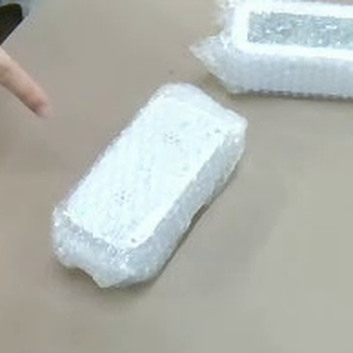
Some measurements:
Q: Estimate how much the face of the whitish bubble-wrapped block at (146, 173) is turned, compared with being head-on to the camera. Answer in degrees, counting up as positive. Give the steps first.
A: Normal (right, down, forward): x=-0.05, y=-0.54, z=-0.84
Result: 33
